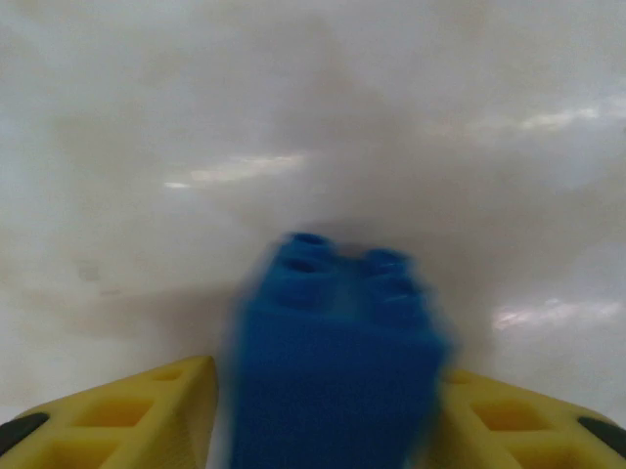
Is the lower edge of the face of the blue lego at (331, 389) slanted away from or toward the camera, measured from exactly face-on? away from the camera
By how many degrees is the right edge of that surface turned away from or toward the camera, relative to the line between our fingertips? 5° toward the camera
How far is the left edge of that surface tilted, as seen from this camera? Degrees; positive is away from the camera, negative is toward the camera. 3
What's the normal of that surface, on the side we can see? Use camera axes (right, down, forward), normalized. x=-0.08, y=0.29, z=-0.95
